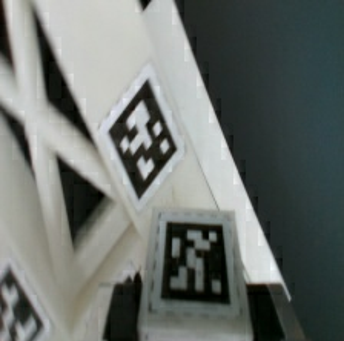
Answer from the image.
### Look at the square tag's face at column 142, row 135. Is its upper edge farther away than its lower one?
no

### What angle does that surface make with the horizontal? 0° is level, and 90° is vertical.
3°

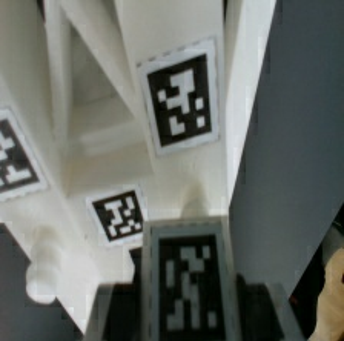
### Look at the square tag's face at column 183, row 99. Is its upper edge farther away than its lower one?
no

